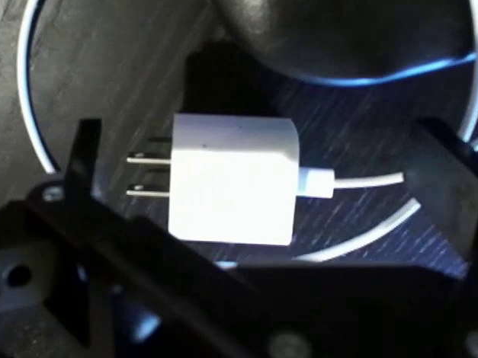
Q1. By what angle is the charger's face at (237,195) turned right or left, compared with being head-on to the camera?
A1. 5 degrees right

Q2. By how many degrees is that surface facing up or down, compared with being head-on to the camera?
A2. 27 degrees down

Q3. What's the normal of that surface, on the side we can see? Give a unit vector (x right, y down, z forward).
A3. [0.08, 0.42, -0.90]

